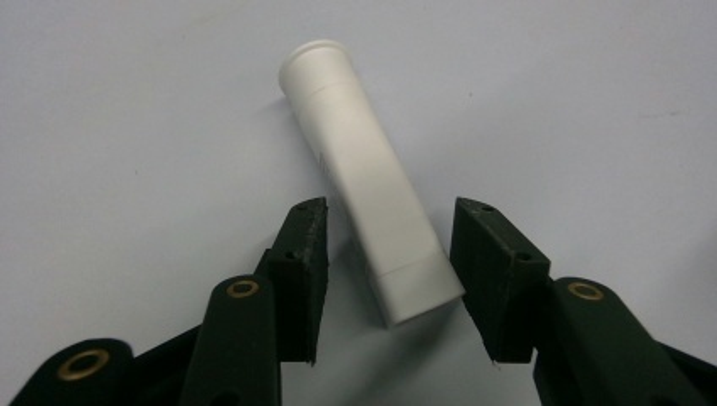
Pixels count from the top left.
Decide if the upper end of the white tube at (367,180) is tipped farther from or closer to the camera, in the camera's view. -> farther from the camera
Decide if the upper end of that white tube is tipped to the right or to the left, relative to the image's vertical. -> to the left
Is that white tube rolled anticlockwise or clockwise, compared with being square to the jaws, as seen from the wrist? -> anticlockwise
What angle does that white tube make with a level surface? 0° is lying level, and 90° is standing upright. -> 3 deg
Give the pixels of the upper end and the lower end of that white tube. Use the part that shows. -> (303,45) and (430,310)
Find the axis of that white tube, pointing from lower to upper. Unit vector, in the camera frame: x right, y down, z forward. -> [-0.39, -0.85, 0.37]
